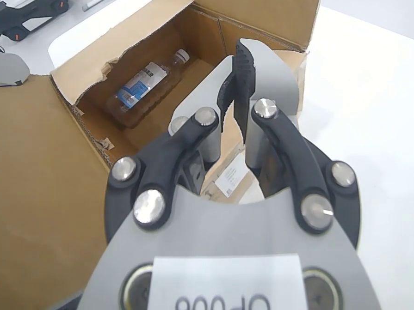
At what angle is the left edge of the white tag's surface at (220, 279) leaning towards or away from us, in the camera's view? Away by 2 degrees
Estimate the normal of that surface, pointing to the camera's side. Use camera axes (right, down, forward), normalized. [-0.09, -0.46, -0.89]
